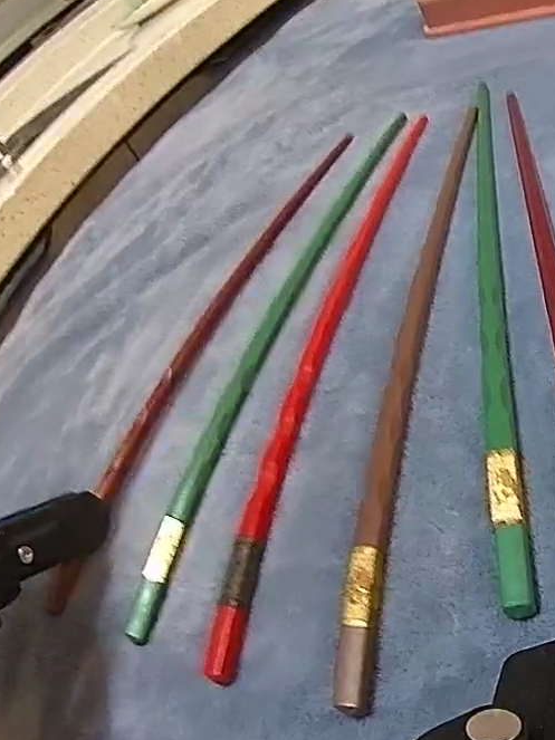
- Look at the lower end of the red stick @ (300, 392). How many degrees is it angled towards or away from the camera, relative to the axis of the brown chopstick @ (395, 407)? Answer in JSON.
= {"direction": "away", "degrees": 4}
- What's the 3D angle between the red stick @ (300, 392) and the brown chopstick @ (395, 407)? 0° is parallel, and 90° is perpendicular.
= 5°.
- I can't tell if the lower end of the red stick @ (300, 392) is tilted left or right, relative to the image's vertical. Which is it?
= Left.
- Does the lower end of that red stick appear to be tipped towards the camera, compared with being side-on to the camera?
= Yes.
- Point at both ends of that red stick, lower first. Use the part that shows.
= (215, 682) and (424, 116)
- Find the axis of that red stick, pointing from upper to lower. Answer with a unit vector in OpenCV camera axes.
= (-0.33, 0.79, -0.51)
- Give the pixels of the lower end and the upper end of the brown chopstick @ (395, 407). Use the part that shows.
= (348, 714) and (475, 105)
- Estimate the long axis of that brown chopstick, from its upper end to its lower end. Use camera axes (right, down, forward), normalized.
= (-0.27, 0.77, -0.57)
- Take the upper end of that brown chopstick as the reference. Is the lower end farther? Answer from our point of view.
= No.
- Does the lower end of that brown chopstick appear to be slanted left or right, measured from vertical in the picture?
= Left.
